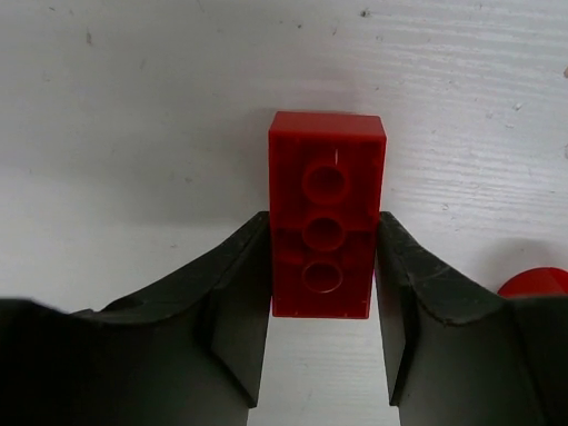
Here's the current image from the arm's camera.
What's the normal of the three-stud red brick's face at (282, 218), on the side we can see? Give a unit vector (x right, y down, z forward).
[-0.09, 0.46, -0.88]
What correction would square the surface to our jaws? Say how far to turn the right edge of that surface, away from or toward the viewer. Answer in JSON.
{"turn": "toward", "degrees": 1}
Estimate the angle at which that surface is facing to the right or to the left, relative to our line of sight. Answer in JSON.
{"direction": "left", "degrees": 6}
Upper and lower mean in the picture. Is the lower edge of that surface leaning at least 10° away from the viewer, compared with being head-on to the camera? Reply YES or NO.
YES
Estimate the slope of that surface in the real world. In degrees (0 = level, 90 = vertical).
2°
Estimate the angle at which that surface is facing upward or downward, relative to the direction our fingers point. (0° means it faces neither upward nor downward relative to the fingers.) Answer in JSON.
{"direction": "up", "degrees": 29}
